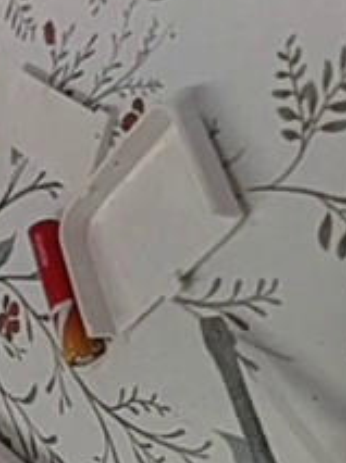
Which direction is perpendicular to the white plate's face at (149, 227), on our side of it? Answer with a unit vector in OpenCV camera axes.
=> x=-0.75, y=-0.05, z=-0.66
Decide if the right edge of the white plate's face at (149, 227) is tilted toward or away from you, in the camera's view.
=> toward
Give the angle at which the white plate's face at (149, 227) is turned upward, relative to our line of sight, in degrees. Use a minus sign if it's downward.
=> 4
